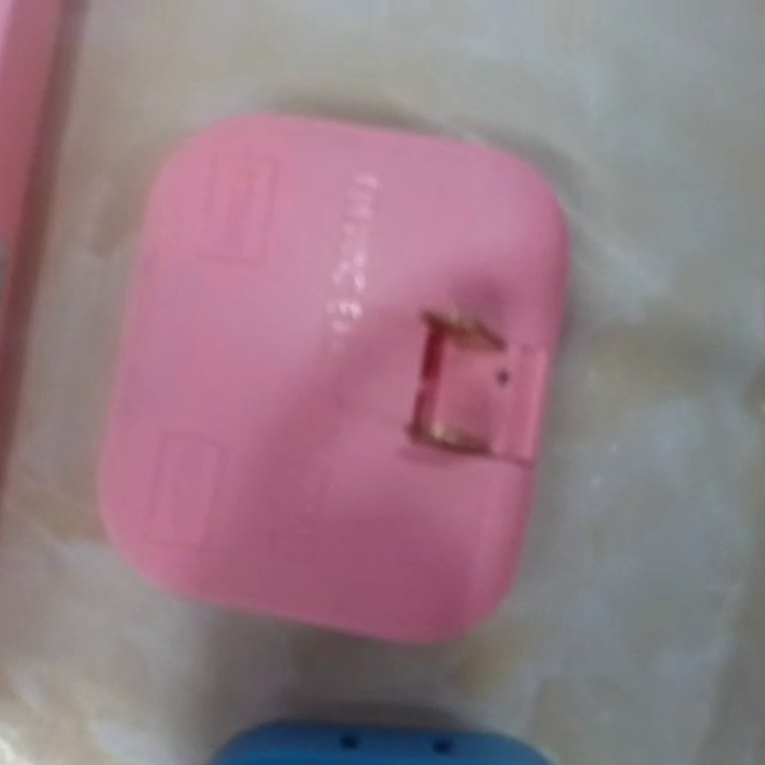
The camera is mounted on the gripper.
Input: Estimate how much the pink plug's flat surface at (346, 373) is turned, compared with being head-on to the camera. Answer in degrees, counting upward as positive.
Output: 6
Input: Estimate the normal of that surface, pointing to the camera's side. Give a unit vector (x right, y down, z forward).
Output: [0.04, -0.09, -1.00]
